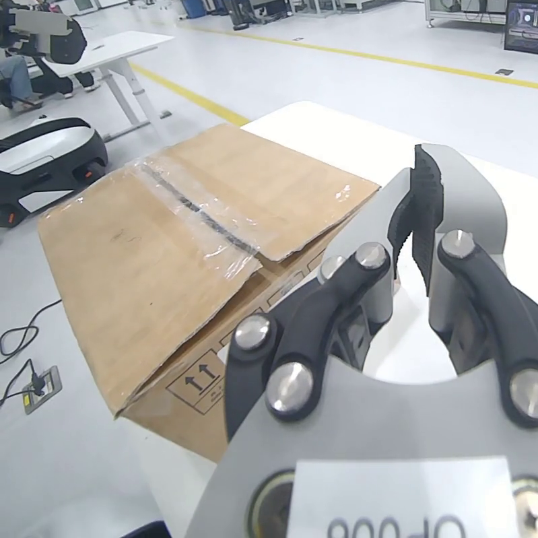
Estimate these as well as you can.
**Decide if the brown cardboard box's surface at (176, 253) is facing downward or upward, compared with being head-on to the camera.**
Up.

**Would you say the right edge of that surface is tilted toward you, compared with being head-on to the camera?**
Yes.

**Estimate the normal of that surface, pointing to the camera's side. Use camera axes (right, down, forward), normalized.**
x=-0.40, y=-0.61, z=-0.68

